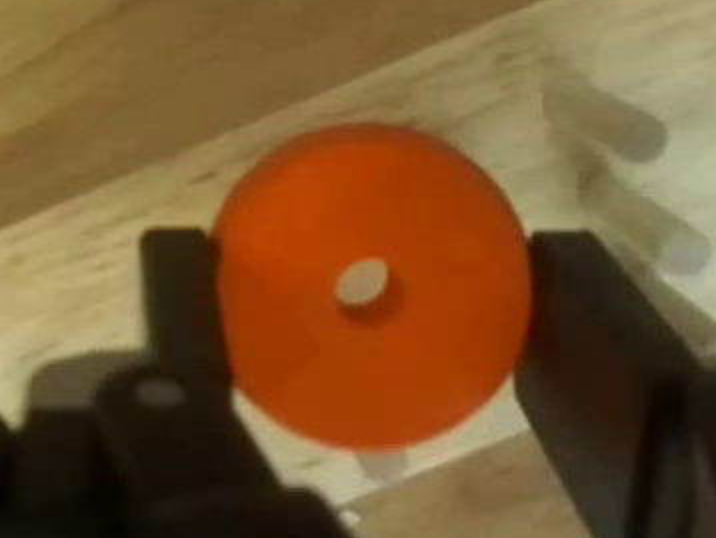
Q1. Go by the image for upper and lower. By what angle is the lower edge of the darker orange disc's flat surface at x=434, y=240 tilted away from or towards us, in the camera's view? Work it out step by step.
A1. Normal (right, down, forward): (0.11, 0.01, -0.99)
Result: 0°

